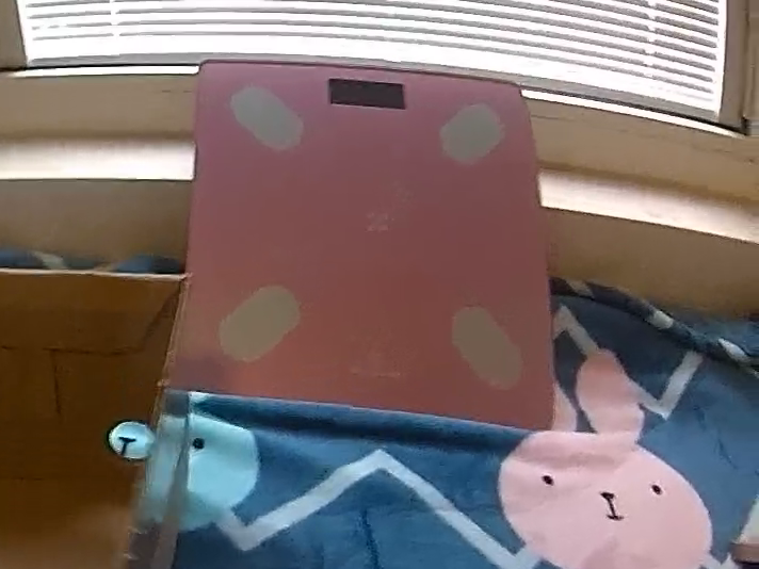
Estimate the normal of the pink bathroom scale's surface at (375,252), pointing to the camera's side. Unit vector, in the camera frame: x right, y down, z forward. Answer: x=0.15, y=-0.36, z=-0.92
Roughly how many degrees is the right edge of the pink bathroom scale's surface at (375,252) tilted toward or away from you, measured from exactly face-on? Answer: away from me by 9 degrees
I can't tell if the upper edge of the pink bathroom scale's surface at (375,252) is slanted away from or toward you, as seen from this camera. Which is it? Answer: away from me
